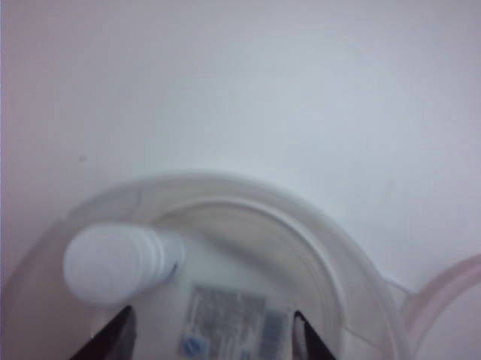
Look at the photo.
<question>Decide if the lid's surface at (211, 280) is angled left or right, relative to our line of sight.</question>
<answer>Left</answer>
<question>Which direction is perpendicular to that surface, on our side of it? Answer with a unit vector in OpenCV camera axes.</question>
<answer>[-0.10, -0.10, -0.99]</answer>
